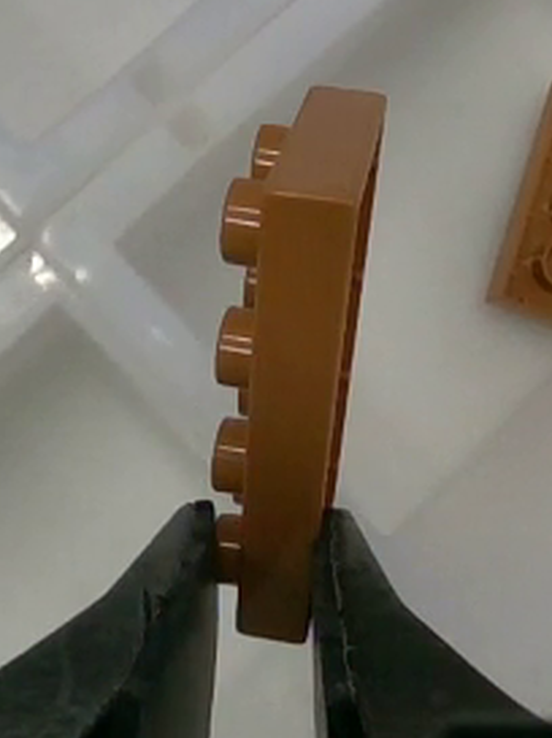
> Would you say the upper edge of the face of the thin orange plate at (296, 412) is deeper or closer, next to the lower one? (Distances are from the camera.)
closer
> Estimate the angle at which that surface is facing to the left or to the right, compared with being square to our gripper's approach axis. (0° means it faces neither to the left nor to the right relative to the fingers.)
6 degrees to the left
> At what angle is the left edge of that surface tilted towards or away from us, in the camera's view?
9 degrees away from us
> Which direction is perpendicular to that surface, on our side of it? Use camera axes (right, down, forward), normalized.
x=-0.14, y=0.55, z=-0.83
